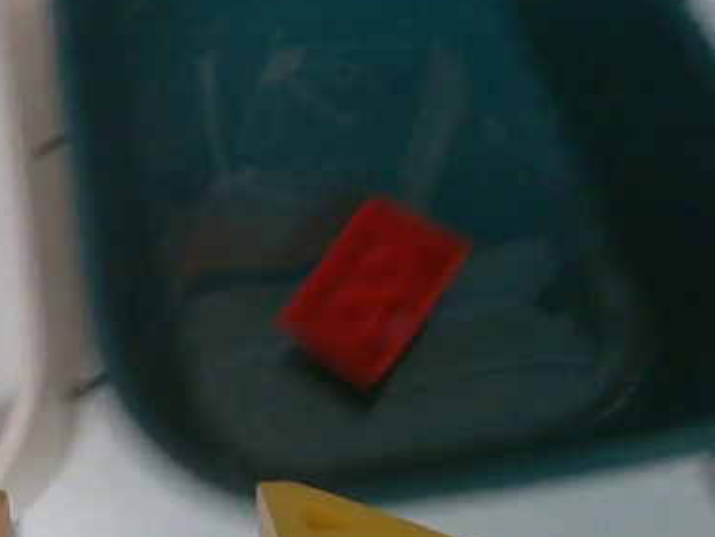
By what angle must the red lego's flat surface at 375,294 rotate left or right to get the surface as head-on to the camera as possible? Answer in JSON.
{"turn": "left", "degrees": 7}
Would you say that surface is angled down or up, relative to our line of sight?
up
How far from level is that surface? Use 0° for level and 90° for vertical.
4 degrees
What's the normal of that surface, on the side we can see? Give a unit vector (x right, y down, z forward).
(0.09, -0.32, -0.94)
